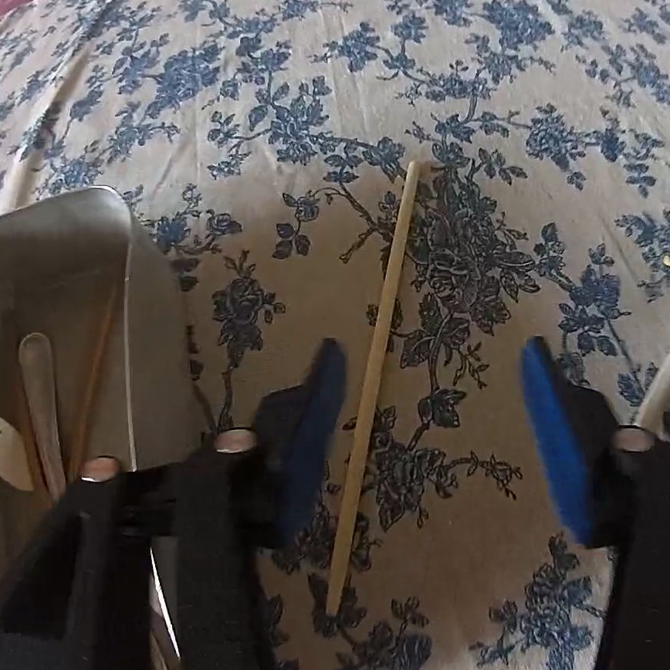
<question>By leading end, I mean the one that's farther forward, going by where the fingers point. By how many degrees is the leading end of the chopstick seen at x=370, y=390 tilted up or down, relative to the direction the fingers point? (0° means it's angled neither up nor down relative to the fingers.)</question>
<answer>40 deg up.</answer>
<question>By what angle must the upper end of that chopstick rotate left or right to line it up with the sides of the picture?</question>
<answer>Turn it 11 deg left.</answer>
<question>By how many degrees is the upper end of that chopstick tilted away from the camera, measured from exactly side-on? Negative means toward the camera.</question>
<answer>18</answer>
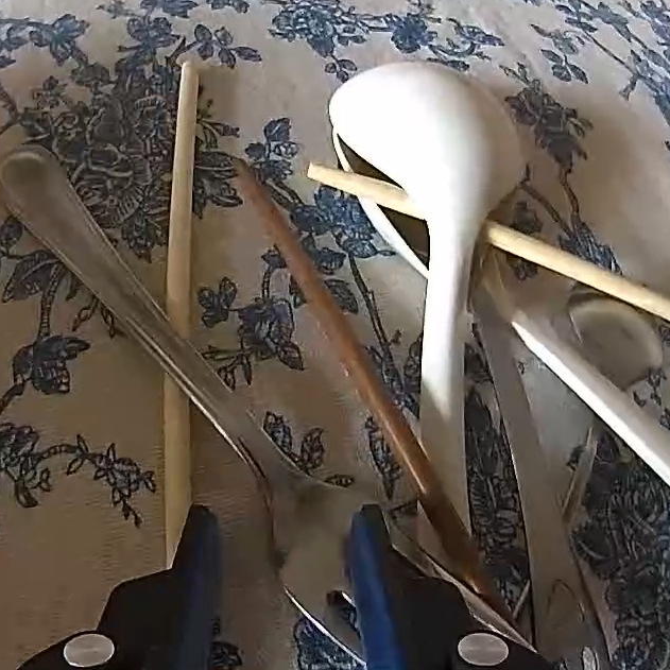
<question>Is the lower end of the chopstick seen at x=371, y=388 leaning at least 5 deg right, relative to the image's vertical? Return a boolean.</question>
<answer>True</answer>
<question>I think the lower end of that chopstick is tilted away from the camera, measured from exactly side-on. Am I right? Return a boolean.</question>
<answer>False</answer>
